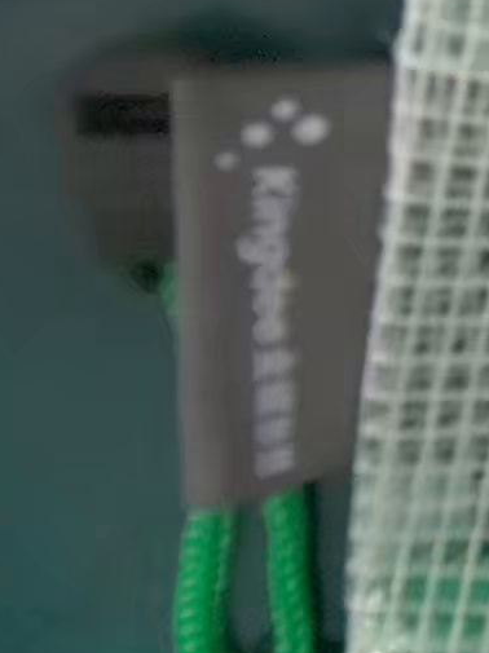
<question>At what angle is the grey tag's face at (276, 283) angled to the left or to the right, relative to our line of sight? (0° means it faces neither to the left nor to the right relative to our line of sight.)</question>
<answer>12° to the left</answer>
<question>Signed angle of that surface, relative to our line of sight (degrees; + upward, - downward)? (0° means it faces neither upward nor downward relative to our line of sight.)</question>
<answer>-26</answer>
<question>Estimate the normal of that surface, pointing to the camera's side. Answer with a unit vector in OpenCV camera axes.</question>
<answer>[-0.20, 0.46, -0.86]</answer>
